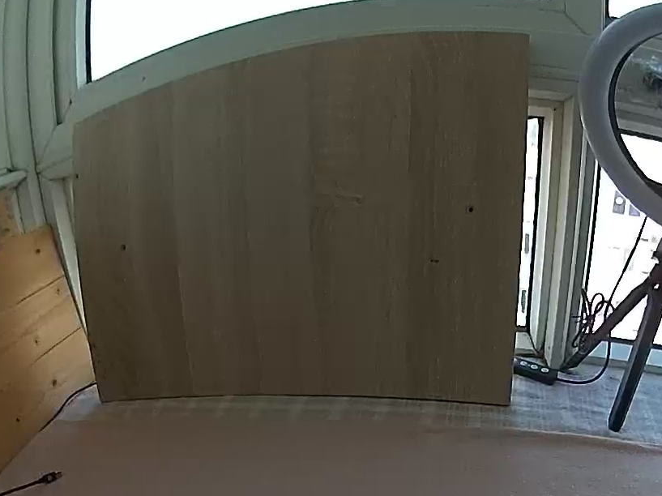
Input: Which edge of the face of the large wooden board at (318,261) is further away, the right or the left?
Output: left
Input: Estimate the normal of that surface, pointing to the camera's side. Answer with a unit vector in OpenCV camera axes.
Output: (-0.32, 0.04, -0.95)
